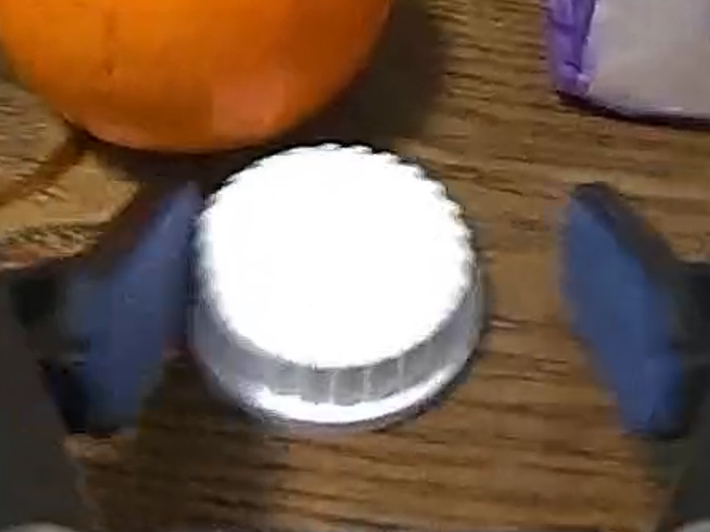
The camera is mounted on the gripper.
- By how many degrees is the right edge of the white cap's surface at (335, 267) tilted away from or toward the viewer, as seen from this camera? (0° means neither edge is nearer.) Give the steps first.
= Normal (right, down, forward): x=0.03, y=-0.49, z=-0.87
Result: Away from the viewer by 1°.
